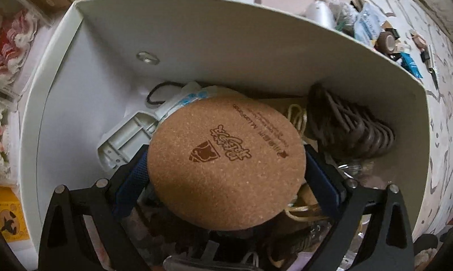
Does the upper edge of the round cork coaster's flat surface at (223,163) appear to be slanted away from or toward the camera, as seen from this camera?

away

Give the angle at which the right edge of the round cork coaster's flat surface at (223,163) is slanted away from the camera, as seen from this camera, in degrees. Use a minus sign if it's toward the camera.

1

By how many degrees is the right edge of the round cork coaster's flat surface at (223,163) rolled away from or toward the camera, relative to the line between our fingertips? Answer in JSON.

{"direction": "none", "degrees": 0}

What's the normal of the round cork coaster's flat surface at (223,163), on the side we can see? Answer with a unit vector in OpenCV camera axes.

[0.03, -0.45, -0.89]

